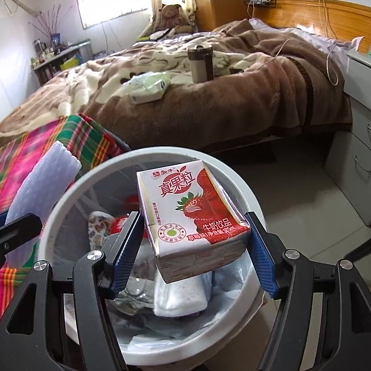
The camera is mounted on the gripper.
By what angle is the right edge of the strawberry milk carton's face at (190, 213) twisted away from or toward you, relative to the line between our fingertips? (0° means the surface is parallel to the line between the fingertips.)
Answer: 0°
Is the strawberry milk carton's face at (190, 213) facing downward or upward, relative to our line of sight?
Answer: Upward
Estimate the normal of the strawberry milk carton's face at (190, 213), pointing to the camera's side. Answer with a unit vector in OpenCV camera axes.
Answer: x=-0.02, y=-0.70, z=-0.71
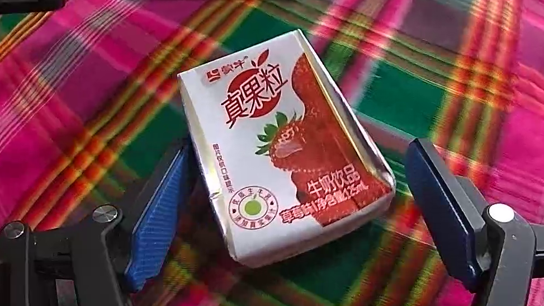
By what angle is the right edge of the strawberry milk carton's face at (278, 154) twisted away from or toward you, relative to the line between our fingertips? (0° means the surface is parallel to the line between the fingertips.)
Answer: Toward me by 2°
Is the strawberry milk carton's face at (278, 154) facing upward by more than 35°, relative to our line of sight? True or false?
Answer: False
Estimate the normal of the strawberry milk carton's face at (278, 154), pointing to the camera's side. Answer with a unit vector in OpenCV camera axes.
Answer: x=-0.09, y=-0.38, z=-0.92
